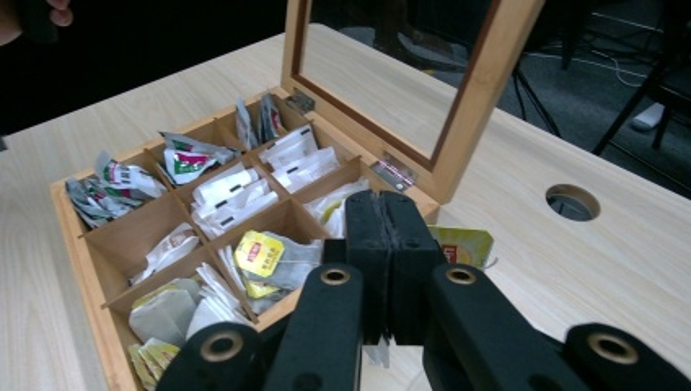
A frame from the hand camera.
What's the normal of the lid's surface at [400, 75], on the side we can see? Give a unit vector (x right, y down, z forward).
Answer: [-0.75, 0.25, -0.62]
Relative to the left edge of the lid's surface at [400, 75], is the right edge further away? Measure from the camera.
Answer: no
